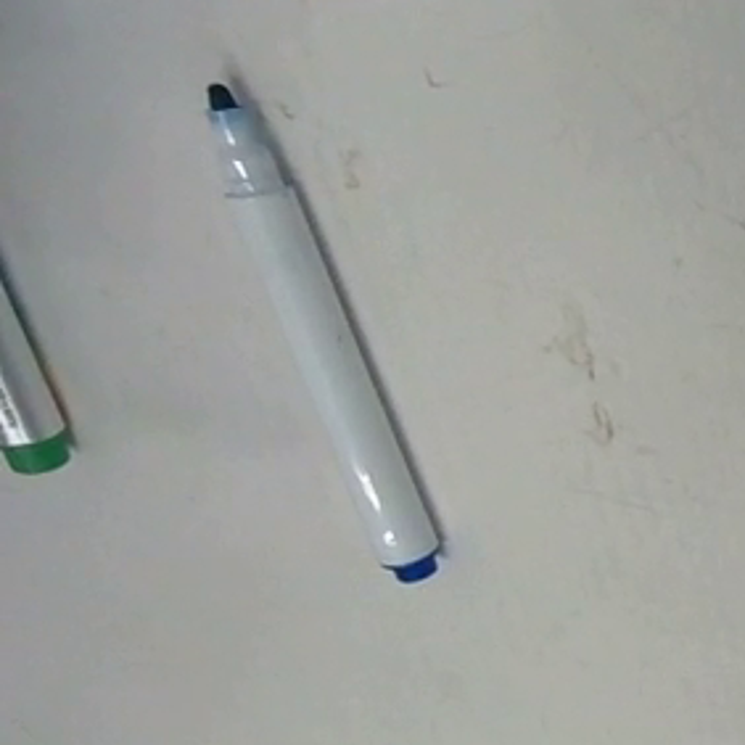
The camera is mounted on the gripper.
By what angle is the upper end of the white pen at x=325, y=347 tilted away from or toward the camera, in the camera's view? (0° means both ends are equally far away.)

Toward by 19 degrees

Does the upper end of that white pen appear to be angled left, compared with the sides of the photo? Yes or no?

Yes

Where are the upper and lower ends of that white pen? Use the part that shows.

x=217, y=85 and x=420, y=581

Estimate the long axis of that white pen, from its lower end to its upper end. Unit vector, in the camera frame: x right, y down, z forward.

x=-0.28, y=-0.90, z=-0.35

